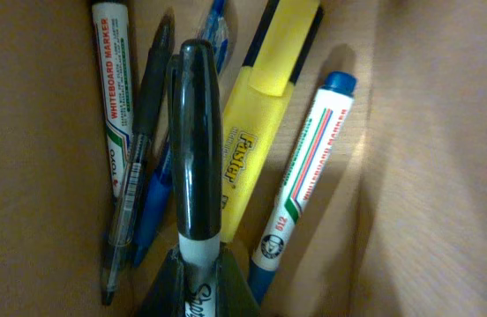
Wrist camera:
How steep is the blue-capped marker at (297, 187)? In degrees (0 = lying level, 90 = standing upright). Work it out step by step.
Ends: upper (345, 73); lower (249, 297)
Axis, lower to upper (right, down, forward): [0.34, -0.92, -0.17]
Up: [0.00, 0.24, -0.97]
Result: 3°.
